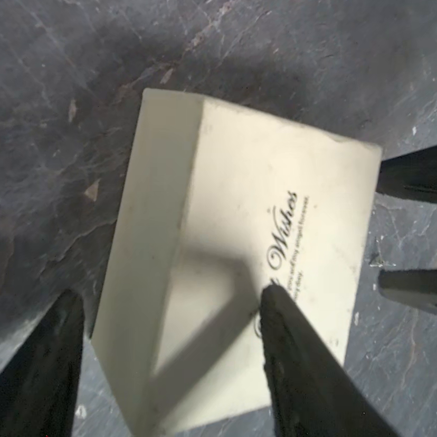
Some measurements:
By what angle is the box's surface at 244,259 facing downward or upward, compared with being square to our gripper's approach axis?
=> 22 degrees upward.
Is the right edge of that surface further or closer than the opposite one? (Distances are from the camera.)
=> Further.
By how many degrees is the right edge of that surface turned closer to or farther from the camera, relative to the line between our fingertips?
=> 29 degrees farther from the camera.
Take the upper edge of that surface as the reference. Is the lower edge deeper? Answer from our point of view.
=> Yes.
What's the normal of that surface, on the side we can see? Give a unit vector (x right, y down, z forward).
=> [0.60, 0.29, -0.75]
